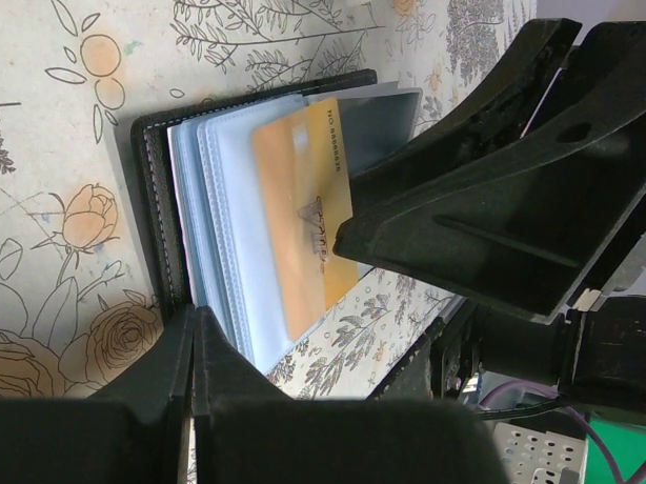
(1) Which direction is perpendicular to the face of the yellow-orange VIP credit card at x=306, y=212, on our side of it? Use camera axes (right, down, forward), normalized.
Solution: x=0.85, y=0.11, z=-0.51
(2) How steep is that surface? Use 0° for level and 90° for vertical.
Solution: 2 degrees
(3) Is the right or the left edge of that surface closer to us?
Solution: Left
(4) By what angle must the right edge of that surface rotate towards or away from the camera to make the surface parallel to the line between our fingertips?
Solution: Turn it towards the camera by 44 degrees
